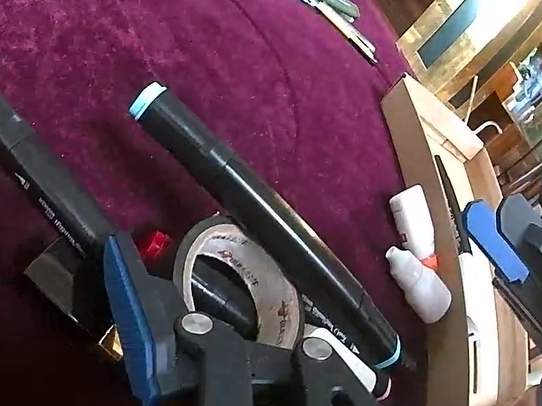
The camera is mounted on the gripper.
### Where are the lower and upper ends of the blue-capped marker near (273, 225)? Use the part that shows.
(392, 365) and (138, 93)

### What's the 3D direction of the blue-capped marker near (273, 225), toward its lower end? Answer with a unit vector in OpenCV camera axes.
[0.69, 0.68, 0.25]

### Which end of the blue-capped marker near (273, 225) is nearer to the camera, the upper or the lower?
Upper

